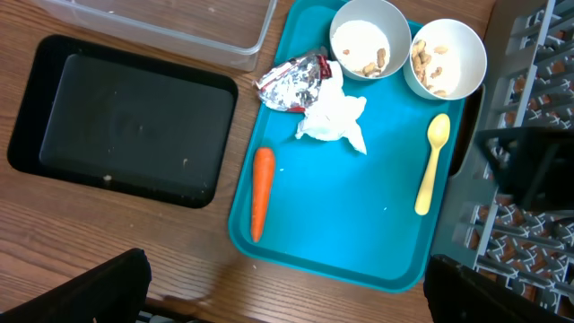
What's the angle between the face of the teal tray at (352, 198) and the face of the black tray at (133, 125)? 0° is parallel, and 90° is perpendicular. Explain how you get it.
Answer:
Normal (right, down, forward): x=0.08, y=-0.05, z=-1.00
Other normal: x=0.09, y=-0.04, z=-1.00
Result: 0°
